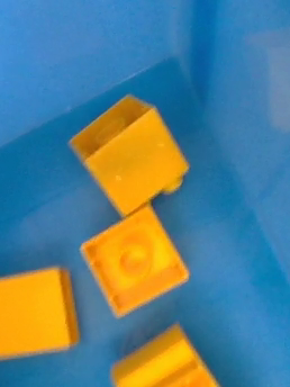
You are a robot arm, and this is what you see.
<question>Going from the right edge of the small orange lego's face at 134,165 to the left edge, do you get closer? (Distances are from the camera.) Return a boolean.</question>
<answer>True</answer>
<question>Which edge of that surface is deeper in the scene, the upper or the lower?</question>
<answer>Lower.</answer>
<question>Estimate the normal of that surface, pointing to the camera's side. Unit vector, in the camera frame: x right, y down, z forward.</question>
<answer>x=0.25, y=0.27, z=-0.93</answer>
